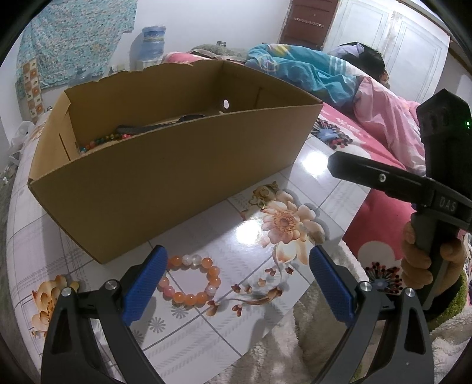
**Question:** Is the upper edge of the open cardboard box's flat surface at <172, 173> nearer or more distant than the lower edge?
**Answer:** Nearer

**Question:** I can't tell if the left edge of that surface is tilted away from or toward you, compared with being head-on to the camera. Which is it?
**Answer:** Toward me

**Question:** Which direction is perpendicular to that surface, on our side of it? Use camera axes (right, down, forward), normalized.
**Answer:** [0.62, 0.69, -0.38]

